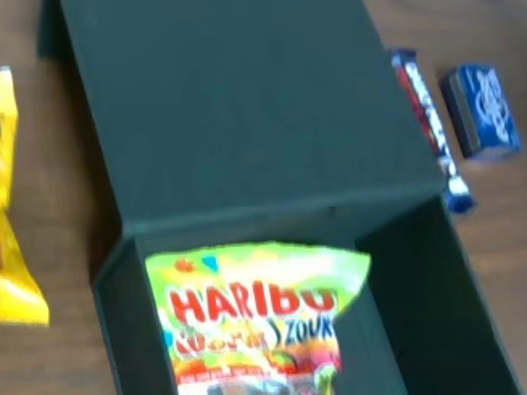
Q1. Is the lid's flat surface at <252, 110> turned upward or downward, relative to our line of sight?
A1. up

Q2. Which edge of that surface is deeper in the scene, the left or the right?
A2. right

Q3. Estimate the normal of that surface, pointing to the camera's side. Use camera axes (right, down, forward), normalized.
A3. x=0.47, y=-0.44, z=-0.77

